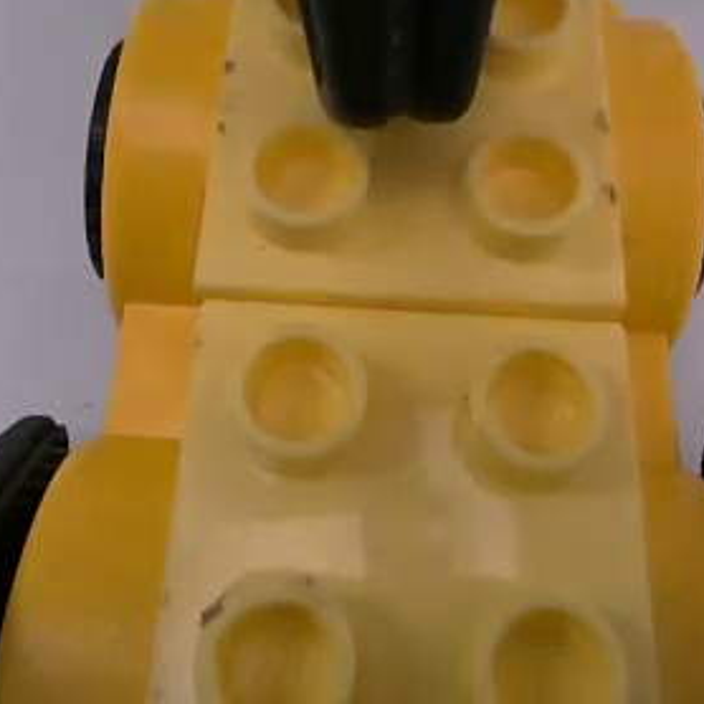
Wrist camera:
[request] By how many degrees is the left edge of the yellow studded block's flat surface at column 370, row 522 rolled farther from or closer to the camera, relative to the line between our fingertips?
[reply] 1° farther
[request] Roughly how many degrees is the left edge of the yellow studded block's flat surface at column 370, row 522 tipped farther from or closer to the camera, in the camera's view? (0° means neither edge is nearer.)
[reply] 2° farther
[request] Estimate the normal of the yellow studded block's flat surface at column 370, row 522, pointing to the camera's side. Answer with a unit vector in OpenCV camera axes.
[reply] [-0.06, -0.25, -0.97]
